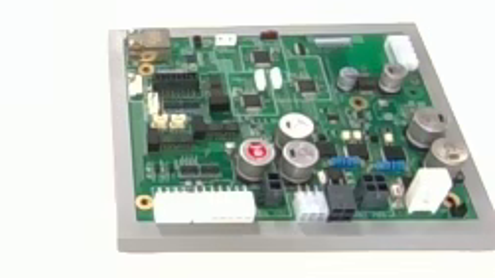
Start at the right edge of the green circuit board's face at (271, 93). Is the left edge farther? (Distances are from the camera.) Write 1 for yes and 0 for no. 0
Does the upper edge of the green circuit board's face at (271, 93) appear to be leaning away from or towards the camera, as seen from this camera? away
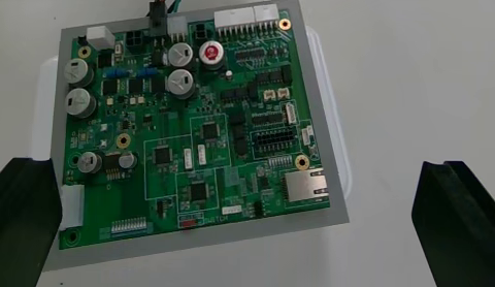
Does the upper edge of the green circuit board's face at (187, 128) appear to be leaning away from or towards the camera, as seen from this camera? away
